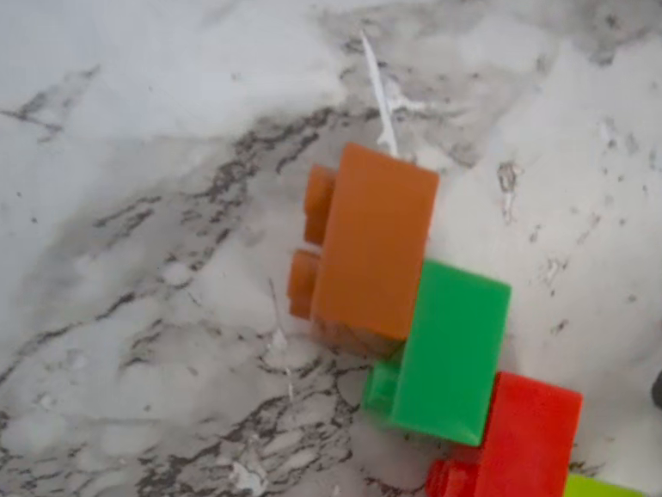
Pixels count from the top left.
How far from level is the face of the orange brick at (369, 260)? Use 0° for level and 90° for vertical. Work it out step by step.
Normal (right, down, forward): x=0.00, y=-0.26, z=-0.97
Up: x=0.05, y=-0.29, z=-0.96
Result: 3 deg
